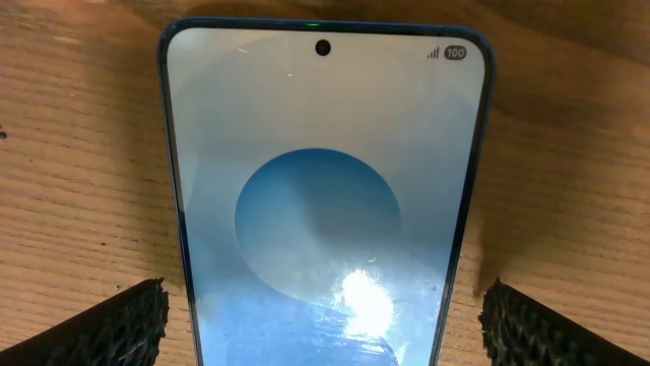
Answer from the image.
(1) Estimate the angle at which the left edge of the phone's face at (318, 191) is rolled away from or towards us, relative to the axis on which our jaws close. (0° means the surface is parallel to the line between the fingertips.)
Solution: 1° away from us
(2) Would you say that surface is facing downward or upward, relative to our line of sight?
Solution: downward
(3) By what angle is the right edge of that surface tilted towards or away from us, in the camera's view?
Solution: 3° towards us
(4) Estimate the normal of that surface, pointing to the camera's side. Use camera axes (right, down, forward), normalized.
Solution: (-0.03, 0.33, -0.94)
